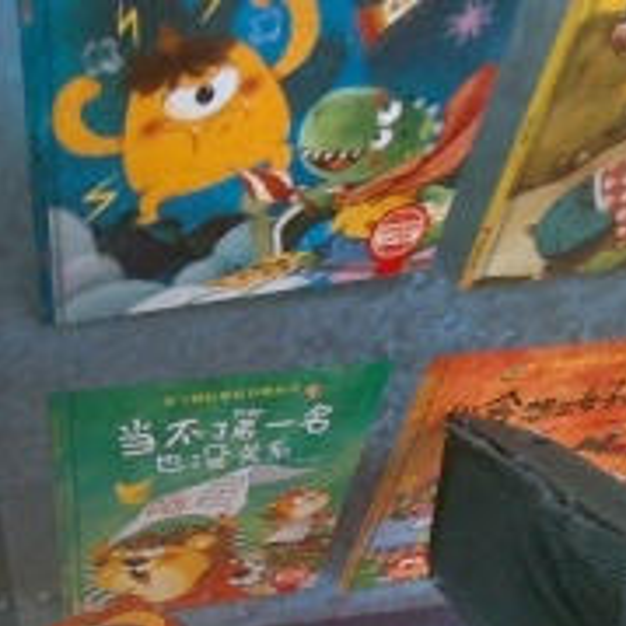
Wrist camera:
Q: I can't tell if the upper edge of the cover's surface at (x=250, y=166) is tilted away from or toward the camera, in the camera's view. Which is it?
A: Toward
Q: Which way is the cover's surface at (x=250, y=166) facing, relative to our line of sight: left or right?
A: Right
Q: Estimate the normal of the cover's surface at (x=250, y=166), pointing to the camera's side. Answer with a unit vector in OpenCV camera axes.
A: x=0.34, y=0.56, z=-0.76
